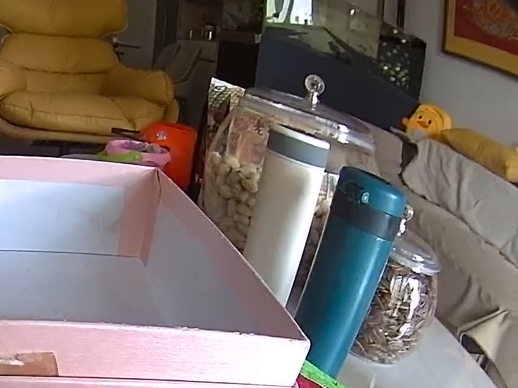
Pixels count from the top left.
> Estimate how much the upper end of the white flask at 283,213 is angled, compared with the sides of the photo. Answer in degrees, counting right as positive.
13
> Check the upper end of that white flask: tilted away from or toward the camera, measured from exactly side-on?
Toward the camera.
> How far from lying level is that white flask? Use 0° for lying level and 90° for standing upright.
88°.
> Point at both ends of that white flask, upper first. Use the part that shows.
300,131 and 261,296
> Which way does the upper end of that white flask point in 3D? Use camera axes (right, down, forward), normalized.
[0.24, -0.94, -0.23]
